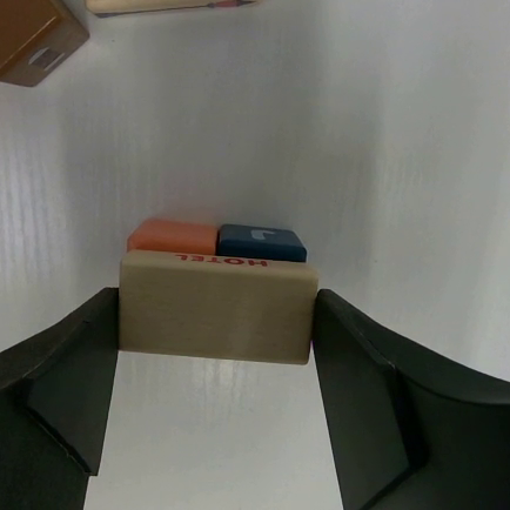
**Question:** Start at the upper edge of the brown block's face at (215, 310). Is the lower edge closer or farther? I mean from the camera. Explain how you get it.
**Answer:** Normal (right, down, forward): x=0.07, y=0.26, z=-0.96
Result: farther

